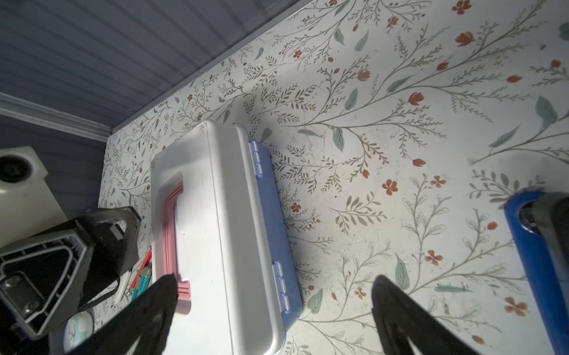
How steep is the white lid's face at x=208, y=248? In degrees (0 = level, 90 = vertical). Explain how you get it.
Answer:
Normal (right, down, forward): [-0.49, -0.13, -0.86]
Up: [-0.49, -0.16, -0.86]
Result: 1 deg
